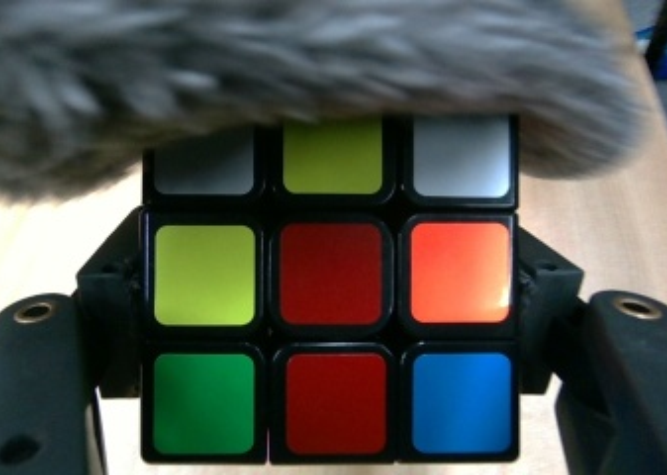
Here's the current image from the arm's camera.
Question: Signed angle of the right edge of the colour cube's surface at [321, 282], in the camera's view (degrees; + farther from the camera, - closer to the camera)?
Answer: 5

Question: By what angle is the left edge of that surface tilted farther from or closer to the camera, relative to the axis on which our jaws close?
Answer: 1 degree farther

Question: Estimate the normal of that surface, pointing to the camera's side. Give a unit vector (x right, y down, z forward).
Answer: [0.11, 0.02, -0.99]

